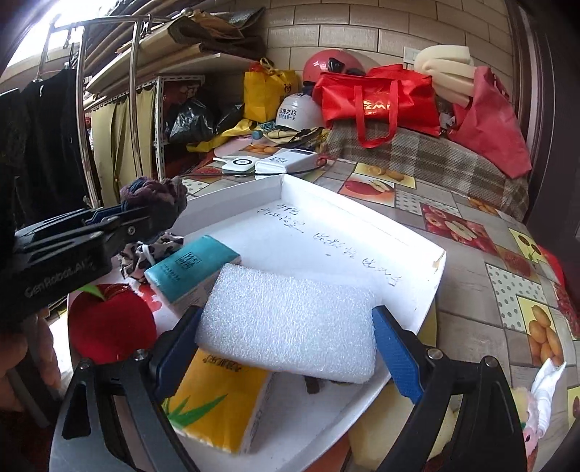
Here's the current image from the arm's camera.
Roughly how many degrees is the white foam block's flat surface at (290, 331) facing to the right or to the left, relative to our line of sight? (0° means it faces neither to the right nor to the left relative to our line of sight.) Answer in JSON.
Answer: {"direction": "right", "degrees": 3}
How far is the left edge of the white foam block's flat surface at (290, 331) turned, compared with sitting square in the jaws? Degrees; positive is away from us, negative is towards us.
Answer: -2
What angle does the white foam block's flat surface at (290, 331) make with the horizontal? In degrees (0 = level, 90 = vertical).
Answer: 13°.
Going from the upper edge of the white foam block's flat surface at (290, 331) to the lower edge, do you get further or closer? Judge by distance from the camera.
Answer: Closer.
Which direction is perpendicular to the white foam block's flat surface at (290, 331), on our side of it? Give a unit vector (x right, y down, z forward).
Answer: [0.04, -0.66, -0.75]
